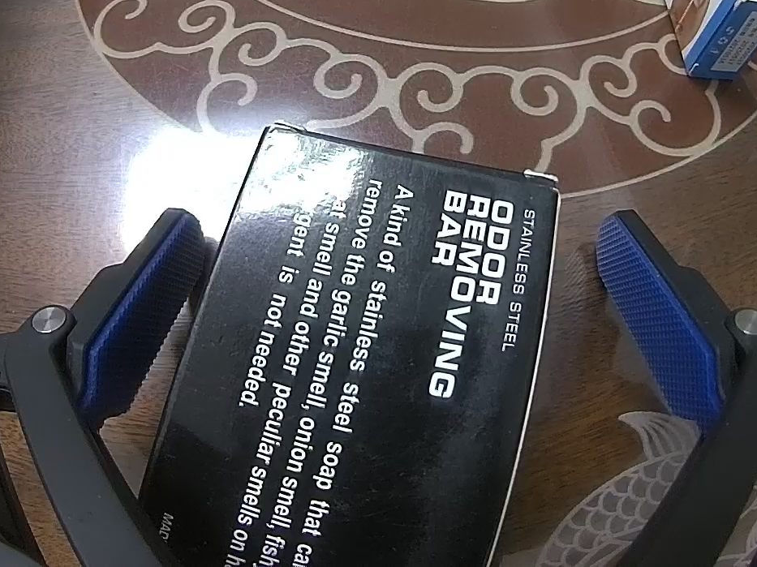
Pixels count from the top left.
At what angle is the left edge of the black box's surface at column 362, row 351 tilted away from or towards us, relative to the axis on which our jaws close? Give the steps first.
Normal (right, down, forward): (0.01, -0.25, -0.97)
Line between the fingertips: (1.00, 0.01, -0.02)
Result: 1 degree towards us

